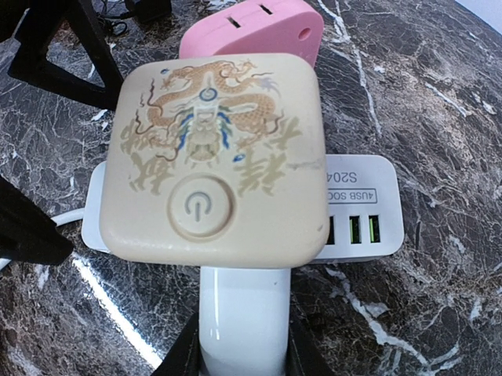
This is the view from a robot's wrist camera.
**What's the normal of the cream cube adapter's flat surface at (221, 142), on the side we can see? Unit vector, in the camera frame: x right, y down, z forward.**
(-0.06, -0.23, -0.97)

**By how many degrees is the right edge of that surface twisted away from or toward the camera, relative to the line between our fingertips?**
4 degrees toward

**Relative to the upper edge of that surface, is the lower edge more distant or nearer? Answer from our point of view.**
Nearer

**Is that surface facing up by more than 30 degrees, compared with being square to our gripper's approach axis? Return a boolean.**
True

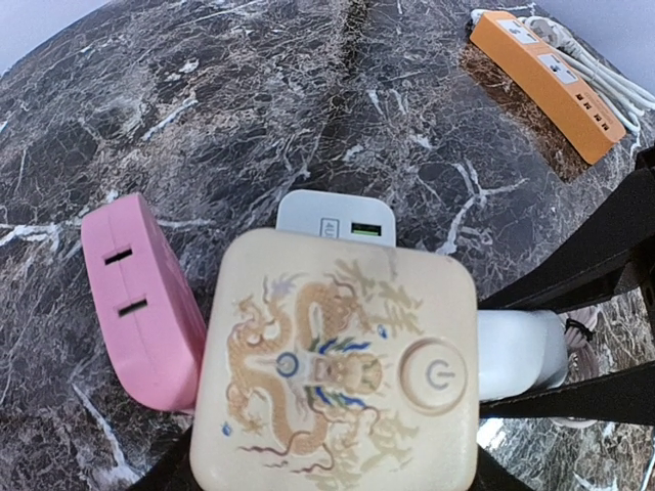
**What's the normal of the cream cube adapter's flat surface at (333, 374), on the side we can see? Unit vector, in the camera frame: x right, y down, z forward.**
(0.08, -0.40, -0.91)

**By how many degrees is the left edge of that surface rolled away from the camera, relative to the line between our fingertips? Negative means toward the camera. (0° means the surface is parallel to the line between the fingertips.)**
-4

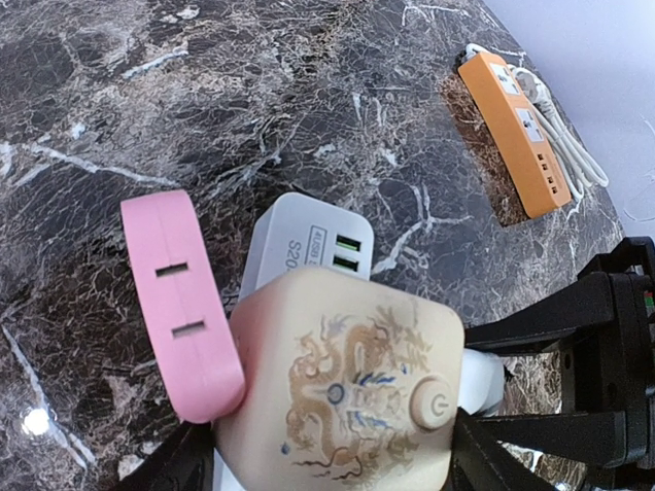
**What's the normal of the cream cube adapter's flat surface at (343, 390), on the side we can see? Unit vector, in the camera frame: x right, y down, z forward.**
(0.39, -0.29, -0.87)

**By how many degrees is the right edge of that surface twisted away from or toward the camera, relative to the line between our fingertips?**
23 degrees away

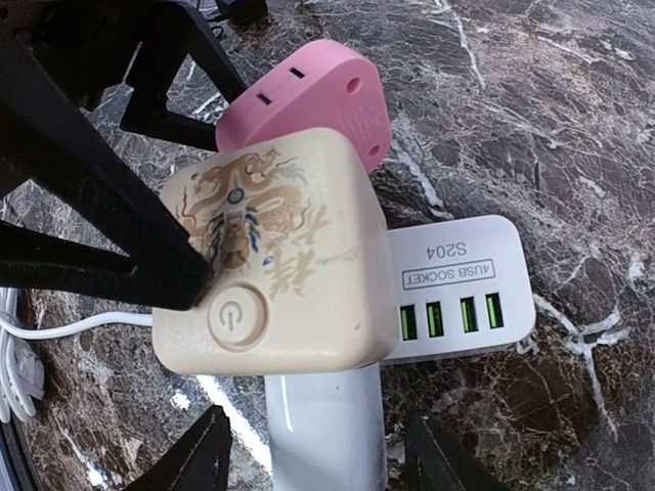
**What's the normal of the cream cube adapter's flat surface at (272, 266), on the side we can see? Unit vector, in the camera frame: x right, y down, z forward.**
(-0.28, -0.27, -0.92)

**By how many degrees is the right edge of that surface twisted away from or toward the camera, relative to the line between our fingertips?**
17 degrees toward

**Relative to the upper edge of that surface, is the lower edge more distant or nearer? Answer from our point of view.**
Nearer

